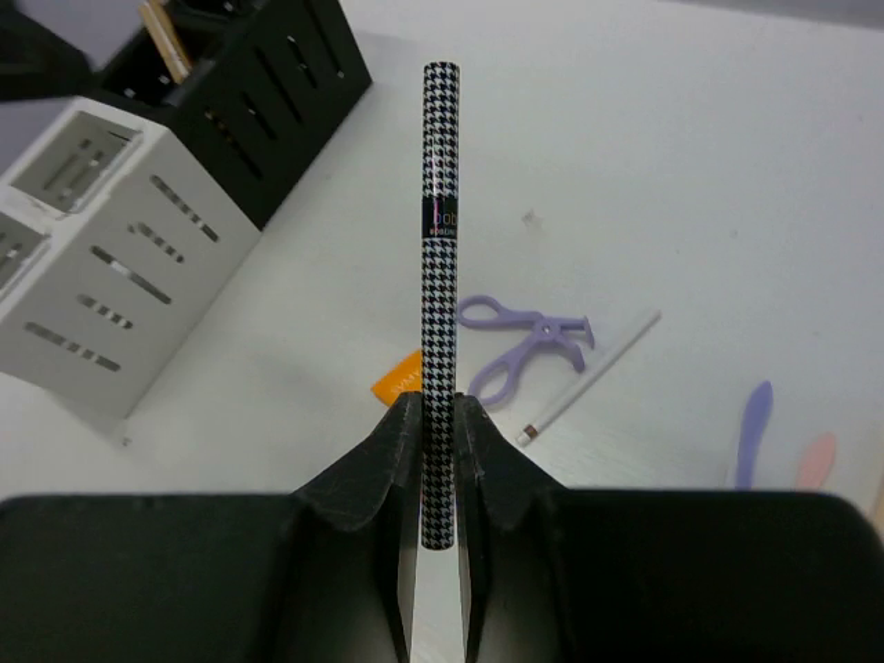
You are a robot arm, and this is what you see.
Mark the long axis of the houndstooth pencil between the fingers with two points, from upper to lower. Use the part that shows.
(x=442, y=62) and (x=434, y=549)

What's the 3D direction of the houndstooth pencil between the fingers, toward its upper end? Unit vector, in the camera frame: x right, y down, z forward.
(0.02, -1.00, -0.05)

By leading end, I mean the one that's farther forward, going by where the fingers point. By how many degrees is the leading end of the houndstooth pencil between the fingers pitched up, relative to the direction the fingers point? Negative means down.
44

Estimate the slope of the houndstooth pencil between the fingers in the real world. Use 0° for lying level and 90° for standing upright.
28 degrees

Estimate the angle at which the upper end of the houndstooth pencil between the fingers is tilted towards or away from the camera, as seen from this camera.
Towards by 1 degree

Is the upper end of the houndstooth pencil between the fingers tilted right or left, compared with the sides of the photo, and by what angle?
Right by 1 degree

